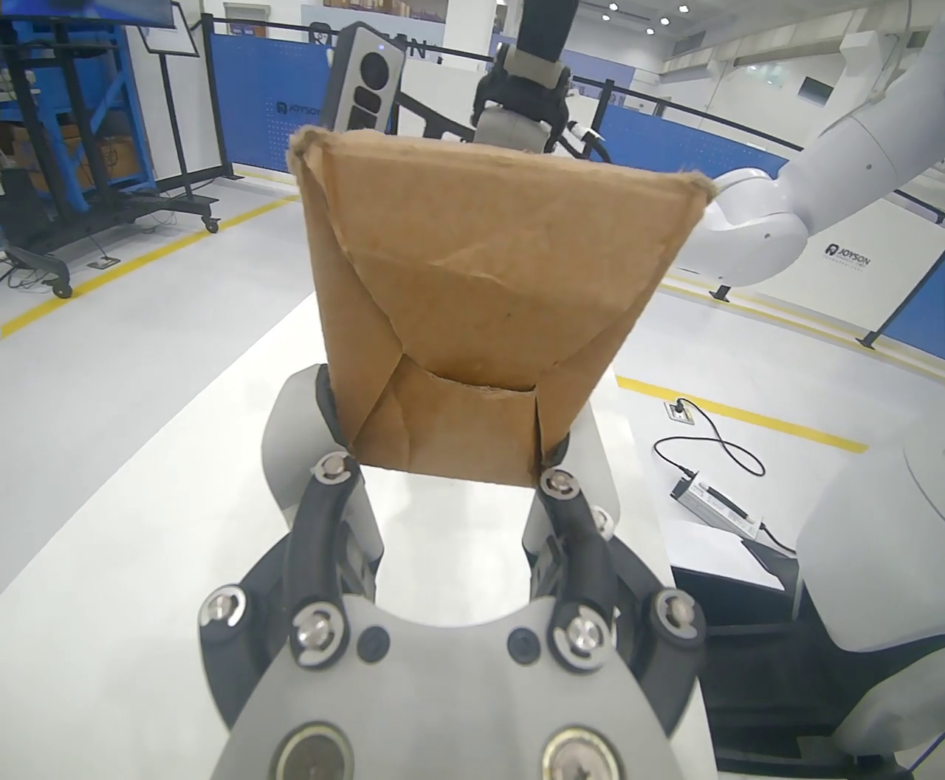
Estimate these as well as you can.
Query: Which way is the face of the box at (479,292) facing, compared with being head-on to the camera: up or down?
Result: down
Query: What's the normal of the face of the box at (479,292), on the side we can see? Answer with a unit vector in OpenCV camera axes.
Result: x=-0.02, y=0.60, z=-0.80
